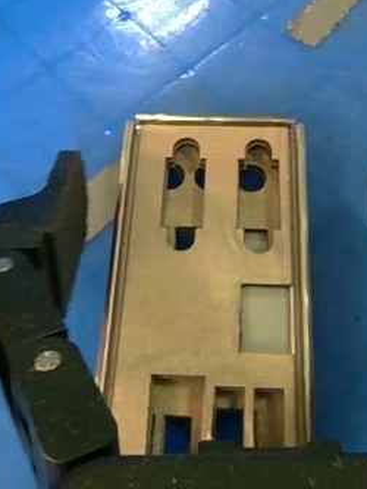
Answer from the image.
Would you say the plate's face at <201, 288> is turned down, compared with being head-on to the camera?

No

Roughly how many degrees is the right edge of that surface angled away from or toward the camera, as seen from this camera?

Toward the camera by 4°

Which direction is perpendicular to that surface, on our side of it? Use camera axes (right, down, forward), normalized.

(-0.09, -0.35, -0.93)

